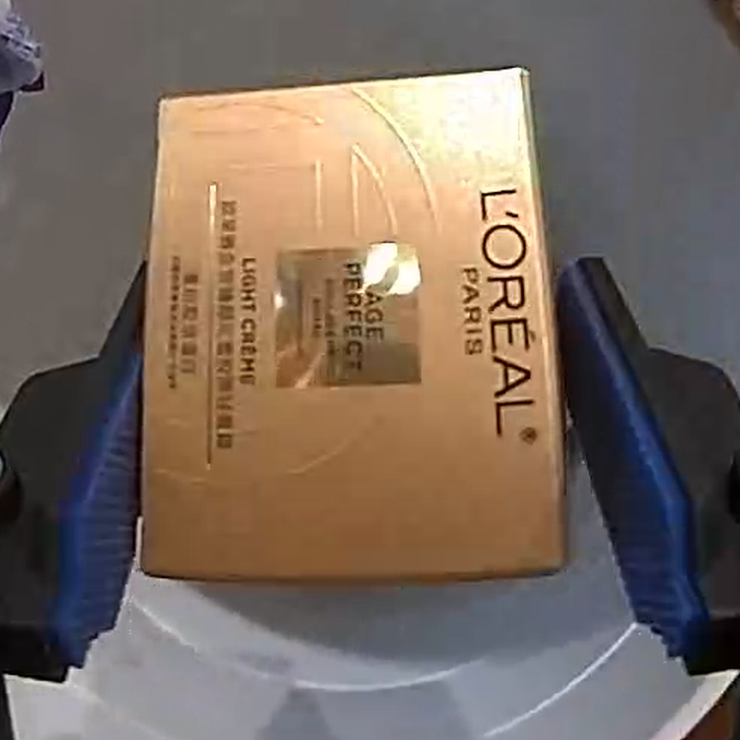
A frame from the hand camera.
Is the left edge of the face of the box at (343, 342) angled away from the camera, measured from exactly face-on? yes
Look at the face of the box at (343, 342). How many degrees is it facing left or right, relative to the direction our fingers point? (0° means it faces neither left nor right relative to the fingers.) left by 12 degrees
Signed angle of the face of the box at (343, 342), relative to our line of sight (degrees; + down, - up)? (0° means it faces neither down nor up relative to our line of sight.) -11
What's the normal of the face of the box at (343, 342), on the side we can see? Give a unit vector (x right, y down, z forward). [-0.17, -0.15, -0.97]
